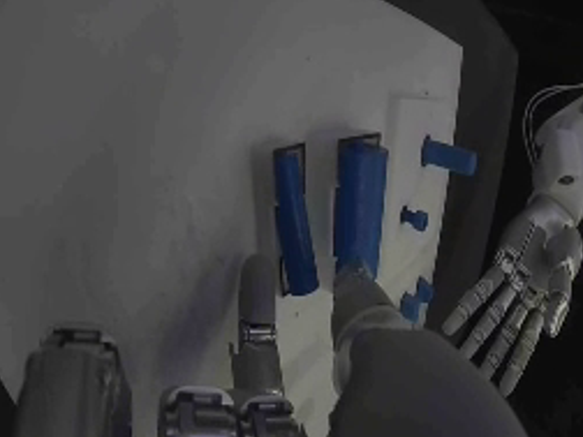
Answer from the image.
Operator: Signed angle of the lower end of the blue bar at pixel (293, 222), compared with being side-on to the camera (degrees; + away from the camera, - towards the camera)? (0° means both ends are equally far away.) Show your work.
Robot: Ends: lower (302, 295); upper (284, 148)
Axis, upper to lower (right, down, forward): (0.15, 0.98, 0.16)
Result: 10
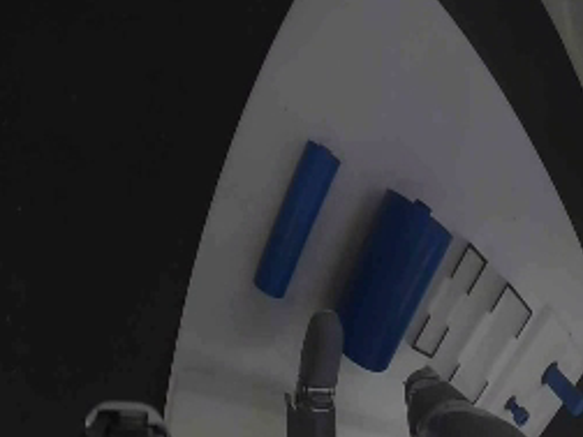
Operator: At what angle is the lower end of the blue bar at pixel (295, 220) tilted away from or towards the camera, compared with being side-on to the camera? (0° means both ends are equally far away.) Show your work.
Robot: Ends: lower (266, 293); upper (326, 148)
Axis, upper to lower (right, down, forward): (-0.44, 0.89, 0.10)
Result: 6 degrees away from the camera
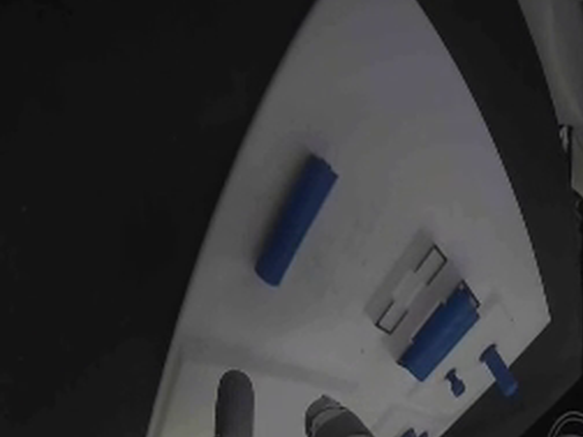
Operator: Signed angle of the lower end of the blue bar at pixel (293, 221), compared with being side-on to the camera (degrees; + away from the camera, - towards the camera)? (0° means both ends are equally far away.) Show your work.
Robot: Ends: lower (263, 279); upper (326, 163)
Axis, upper to lower (right, down, forward): (-0.53, 0.83, 0.17)
Result: 10
